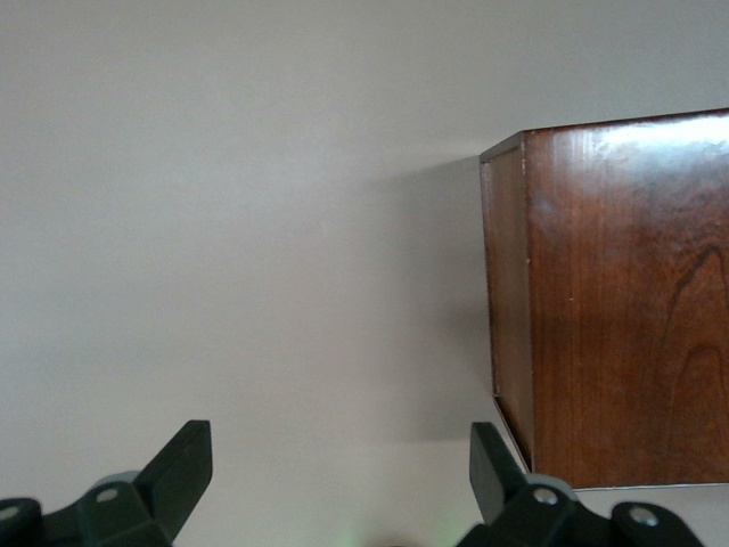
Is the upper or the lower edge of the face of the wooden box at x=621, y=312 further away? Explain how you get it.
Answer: Normal (right, down, forward): x=-0.09, y=0.16, z=-0.98
Result: Lower.
